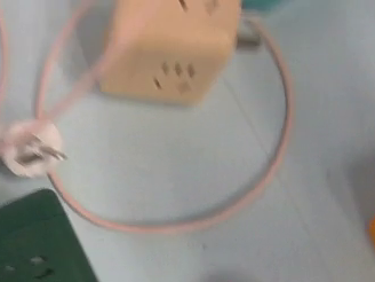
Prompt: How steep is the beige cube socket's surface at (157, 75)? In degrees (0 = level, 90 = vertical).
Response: 88°.

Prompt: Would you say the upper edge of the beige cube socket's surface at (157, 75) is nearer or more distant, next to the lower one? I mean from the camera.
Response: Nearer.

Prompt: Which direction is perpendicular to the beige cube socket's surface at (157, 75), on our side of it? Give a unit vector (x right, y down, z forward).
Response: (-0.07, 0.90, -0.42)

